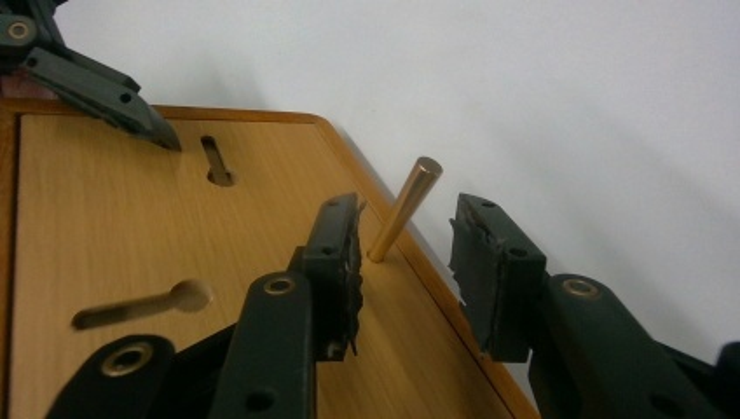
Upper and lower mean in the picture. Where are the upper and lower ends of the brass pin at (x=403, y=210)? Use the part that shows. (x=432, y=159) and (x=373, y=261)
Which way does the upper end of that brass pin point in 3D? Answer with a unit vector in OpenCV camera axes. (0.31, -0.64, -0.70)
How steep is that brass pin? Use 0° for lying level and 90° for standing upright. 55 degrees
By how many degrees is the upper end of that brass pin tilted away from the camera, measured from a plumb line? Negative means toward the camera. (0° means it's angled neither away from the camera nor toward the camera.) 4
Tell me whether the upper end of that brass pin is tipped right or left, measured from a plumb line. right
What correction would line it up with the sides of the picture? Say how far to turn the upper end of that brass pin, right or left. turn it 30 degrees left
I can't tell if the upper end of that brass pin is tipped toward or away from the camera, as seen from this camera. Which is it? toward
